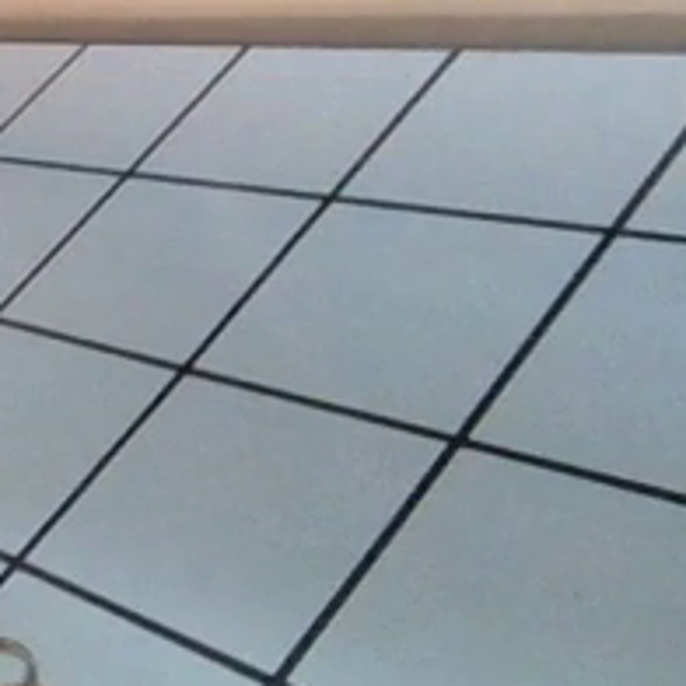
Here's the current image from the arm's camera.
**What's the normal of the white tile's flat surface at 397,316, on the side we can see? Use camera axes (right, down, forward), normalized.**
(-0.28, -0.72, -0.64)

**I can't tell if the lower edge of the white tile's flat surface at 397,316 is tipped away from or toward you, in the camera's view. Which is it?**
toward

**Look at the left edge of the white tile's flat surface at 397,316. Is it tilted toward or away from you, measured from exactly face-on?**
away

